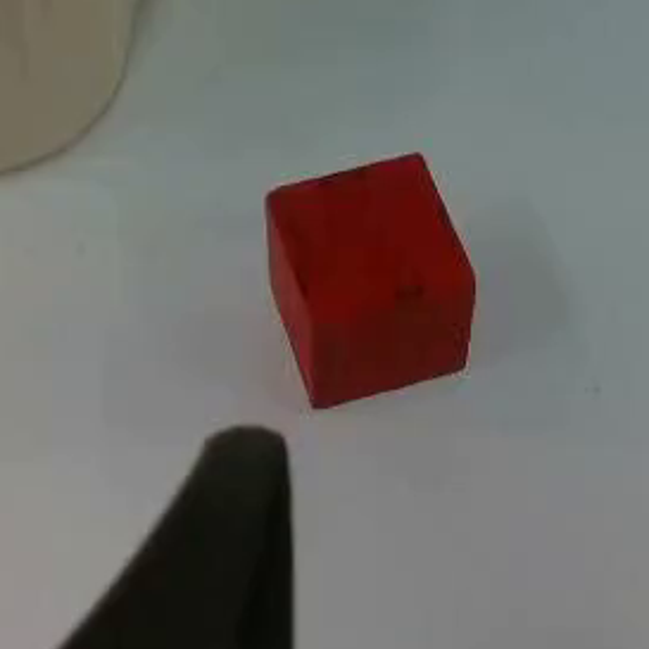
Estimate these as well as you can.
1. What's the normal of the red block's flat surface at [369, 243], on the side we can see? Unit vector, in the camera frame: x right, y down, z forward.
[-0.05, -0.50, -0.87]
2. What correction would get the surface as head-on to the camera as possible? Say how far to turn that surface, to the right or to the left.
turn it right by 2 degrees
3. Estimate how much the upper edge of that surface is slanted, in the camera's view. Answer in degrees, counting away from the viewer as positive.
33
